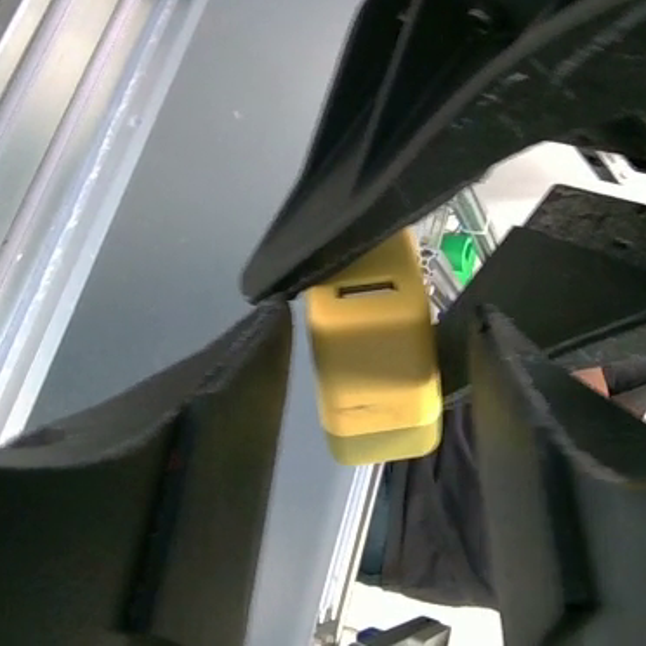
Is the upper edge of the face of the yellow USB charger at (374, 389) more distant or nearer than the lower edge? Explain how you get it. Normal (right, down, forward): (0.02, 0.62, -0.78)
Result: Nearer.
